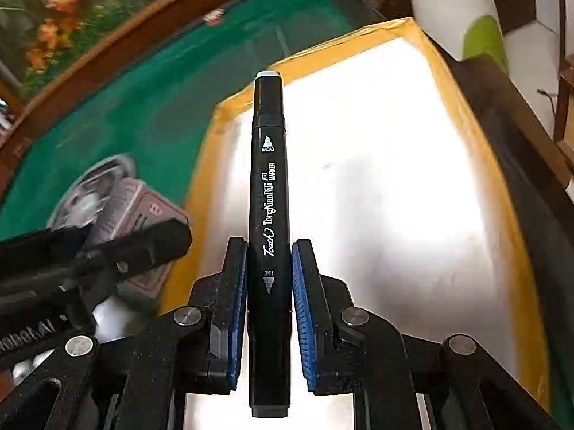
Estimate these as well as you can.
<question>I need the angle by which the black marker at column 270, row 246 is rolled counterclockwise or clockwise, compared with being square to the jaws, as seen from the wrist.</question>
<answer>0°.</answer>
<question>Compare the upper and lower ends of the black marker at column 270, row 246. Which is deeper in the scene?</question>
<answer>The upper end.</answer>
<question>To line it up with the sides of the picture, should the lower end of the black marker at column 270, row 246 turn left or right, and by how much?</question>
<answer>0°.</answer>
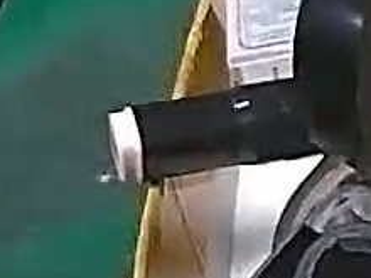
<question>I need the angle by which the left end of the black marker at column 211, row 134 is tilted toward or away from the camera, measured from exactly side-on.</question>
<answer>17° toward the camera.</answer>
